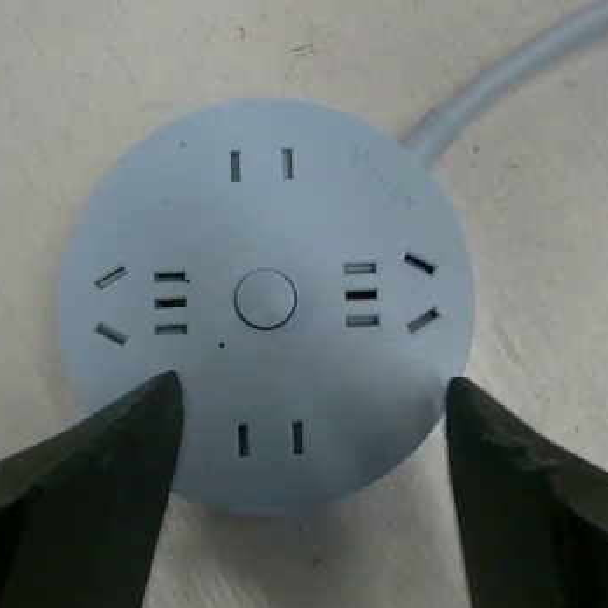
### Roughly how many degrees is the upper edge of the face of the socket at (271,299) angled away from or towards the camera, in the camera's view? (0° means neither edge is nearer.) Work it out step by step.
Normal (right, down, forward): x=-0.05, y=-0.13, z=-0.99
Result: 8° away.

